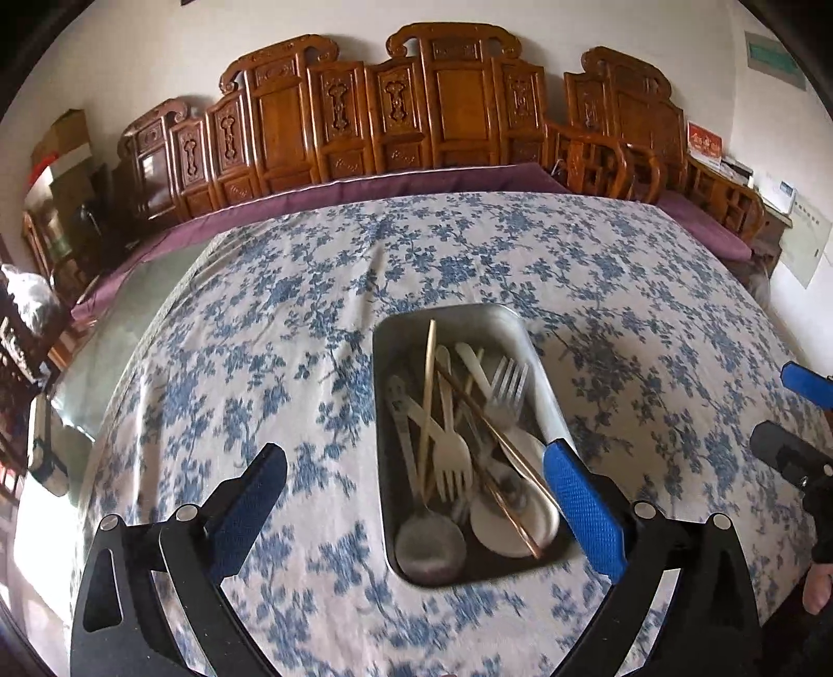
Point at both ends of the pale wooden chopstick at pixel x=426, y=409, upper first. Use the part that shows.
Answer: x=432, y=318 and x=419, y=499
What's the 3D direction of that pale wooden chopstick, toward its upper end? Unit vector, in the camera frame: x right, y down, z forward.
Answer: x=0.08, y=-0.87, z=0.48
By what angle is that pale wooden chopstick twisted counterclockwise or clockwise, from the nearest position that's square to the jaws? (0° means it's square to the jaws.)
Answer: CW by 6 degrees
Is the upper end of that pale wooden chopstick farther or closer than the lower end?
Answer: Farther
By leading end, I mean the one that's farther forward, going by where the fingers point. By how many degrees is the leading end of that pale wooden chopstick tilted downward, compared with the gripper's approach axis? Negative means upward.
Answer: -49
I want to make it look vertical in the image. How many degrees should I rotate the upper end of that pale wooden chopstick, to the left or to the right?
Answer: Turn it left by 4 degrees
